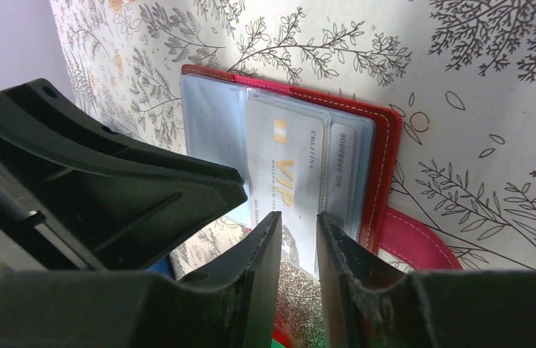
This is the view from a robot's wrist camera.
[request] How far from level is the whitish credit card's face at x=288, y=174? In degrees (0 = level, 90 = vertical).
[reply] 4 degrees
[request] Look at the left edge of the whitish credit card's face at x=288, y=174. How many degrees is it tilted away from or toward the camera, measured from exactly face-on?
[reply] away from the camera by 45 degrees
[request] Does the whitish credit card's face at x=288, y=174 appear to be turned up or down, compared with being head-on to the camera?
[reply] down
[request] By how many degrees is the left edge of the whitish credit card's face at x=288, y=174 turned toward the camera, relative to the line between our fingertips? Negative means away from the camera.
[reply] -40
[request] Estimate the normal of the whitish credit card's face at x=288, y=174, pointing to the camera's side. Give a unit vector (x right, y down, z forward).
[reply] [-0.71, 0.31, -0.63]
